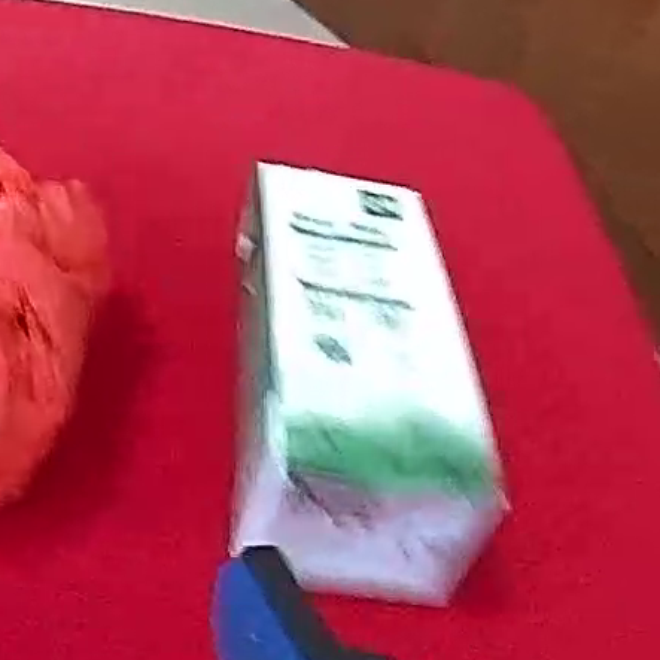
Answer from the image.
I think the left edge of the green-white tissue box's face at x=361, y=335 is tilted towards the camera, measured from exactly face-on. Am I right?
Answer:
Yes
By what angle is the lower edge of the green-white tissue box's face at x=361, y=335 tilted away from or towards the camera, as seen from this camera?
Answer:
52° towards
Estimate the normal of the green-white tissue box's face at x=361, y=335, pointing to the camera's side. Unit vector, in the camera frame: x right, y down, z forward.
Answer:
x=0.27, y=-0.76, z=-0.59
